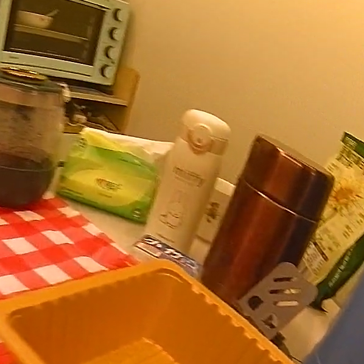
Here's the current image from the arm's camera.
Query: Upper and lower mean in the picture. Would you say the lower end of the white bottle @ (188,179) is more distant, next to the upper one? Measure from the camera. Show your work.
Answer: Ends: lower (163,244); upper (210,113)
Axis, upper to lower (right, down, forward): [-0.35, 0.90, 0.27]
Result: Yes
